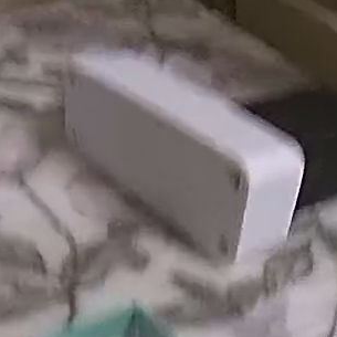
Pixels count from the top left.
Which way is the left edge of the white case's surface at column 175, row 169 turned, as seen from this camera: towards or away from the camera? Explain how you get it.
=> Normal (right, down, forward): x=-0.77, y=0.26, z=-0.58
Result: Away from the camera
